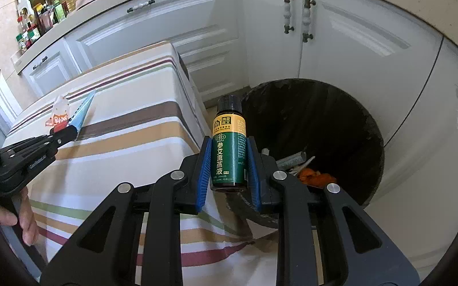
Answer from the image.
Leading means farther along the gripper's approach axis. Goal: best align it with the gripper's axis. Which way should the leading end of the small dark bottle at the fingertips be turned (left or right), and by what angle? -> turn it 1° left
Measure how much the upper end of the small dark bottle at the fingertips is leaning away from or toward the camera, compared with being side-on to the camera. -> 27° away from the camera
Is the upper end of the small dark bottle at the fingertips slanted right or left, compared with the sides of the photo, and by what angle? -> 1° right
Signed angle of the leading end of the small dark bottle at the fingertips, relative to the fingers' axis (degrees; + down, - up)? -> -36
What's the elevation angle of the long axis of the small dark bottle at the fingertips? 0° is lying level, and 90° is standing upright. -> 8°
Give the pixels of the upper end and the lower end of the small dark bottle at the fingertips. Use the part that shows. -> (x=230, y=94) and (x=229, y=192)
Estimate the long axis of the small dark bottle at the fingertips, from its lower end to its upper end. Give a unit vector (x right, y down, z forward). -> x=0.01, y=-0.91, z=0.42
